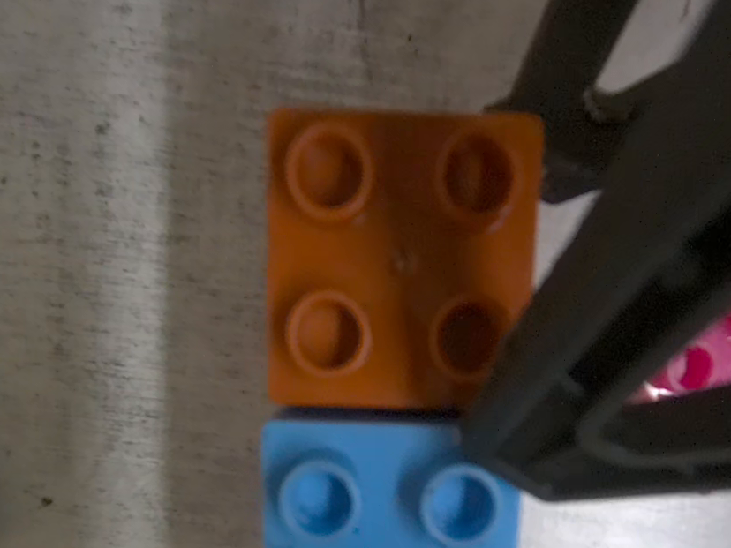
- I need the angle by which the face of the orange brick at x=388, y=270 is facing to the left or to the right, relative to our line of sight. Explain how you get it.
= Normal (right, down, forward): x=-0.07, y=-0.10, z=-0.99
Result: Left by 2 degrees
